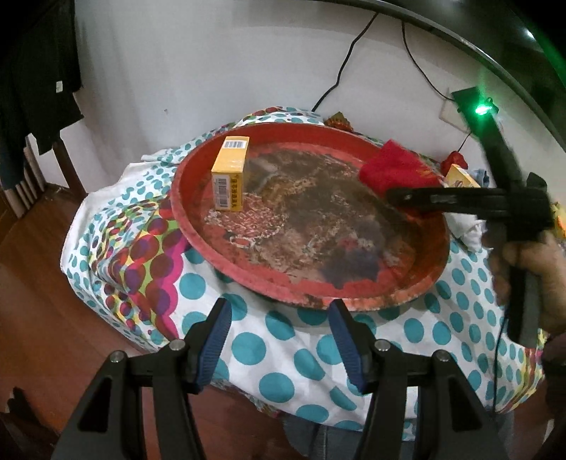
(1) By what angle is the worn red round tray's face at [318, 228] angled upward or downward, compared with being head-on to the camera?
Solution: Up by 44 deg
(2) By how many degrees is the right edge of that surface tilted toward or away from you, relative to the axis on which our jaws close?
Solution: Away by 4 deg
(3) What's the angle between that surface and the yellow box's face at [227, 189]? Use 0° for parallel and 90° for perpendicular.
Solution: 89 deg
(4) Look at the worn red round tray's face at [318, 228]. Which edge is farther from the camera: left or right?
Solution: Right
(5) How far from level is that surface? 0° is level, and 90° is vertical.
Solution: 0 deg
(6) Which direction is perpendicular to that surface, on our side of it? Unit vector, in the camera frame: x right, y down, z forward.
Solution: (0.10, -0.68, -0.73)
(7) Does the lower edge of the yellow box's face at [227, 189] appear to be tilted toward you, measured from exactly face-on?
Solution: No
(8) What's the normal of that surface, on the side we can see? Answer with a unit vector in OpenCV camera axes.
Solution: (0.03, 0.72, -0.69)
